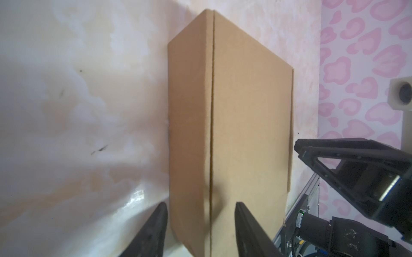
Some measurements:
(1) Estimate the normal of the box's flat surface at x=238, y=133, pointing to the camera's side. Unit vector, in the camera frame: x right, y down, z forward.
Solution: [0.68, 0.06, -0.73]
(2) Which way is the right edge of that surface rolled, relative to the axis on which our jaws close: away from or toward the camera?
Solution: away from the camera
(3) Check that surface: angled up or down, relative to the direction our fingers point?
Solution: up
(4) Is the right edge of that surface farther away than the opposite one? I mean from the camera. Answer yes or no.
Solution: yes
